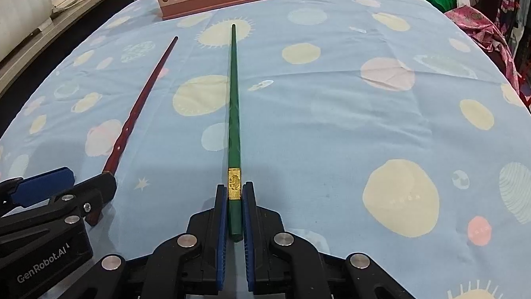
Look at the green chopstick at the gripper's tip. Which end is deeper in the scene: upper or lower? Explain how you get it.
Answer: Ends: upper [233, 24]; lower [235, 241]
Axis, lower to upper (right, down, forward): x=-0.09, y=-0.77, z=0.63
Result: The upper end.
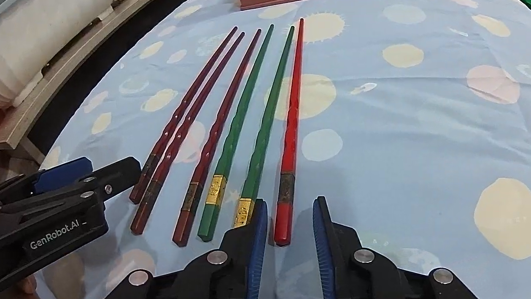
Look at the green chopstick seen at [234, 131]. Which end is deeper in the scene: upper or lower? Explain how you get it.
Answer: Ends: upper [273, 24]; lower [203, 241]
Axis, lower to upper (right, down, forward): x=0.16, y=-0.78, z=0.60
Result: The upper end.
